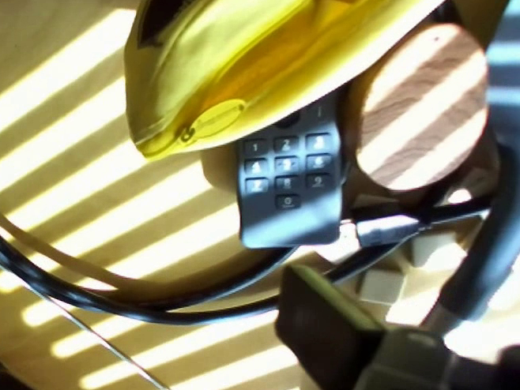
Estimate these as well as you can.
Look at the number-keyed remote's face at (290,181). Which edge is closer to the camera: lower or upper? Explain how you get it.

Normal (right, down, forward): x=0.02, y=0.33, z=-0.94
Result: The upper edge.

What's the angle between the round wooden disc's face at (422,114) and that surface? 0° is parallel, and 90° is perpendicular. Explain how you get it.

Normal (right, down, forward): x=0.33, y=0.38, z=-0.87
Other normal: x=0.02, y=0.33, z=-0.94
Result: 18 degrees.

